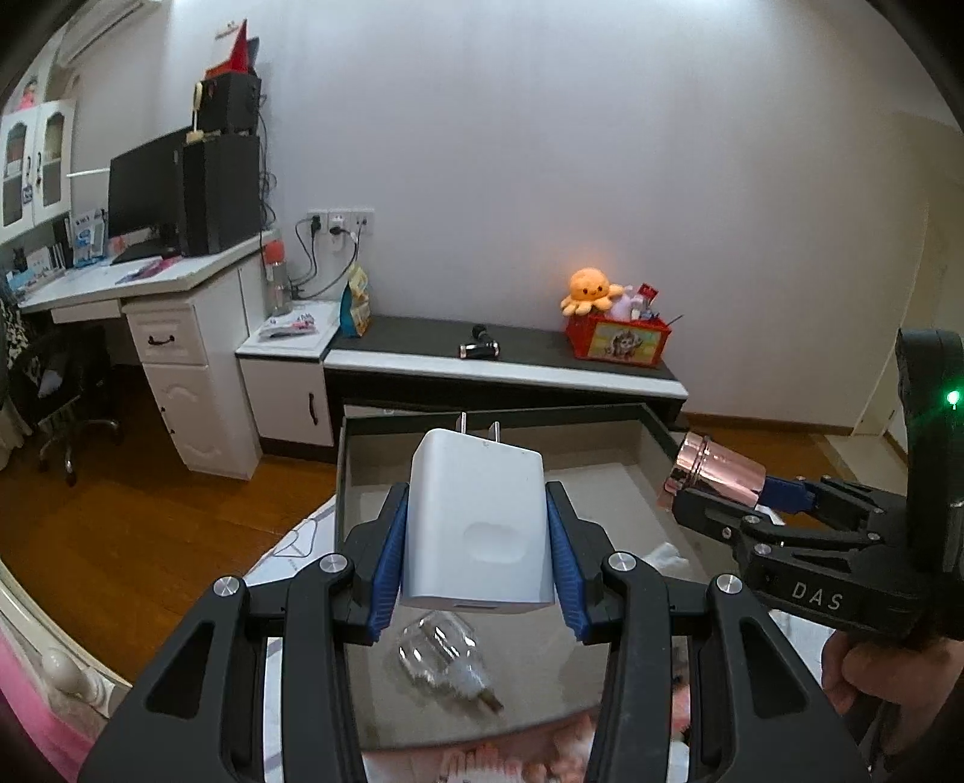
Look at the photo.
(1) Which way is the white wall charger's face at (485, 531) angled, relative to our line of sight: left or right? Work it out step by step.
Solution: Normal (right, down, forward): x=0.37, y=-0.56, z=-0.74
Result: Right.
